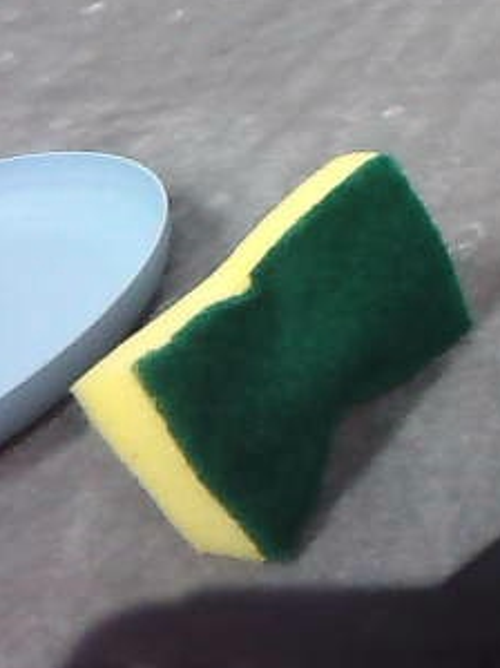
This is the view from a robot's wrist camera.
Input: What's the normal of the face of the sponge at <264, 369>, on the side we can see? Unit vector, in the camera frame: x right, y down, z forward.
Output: [0.75, 0.06, -0.66]
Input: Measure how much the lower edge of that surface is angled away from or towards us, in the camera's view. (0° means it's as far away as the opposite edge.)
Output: 7° away from us
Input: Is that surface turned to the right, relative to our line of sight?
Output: yes
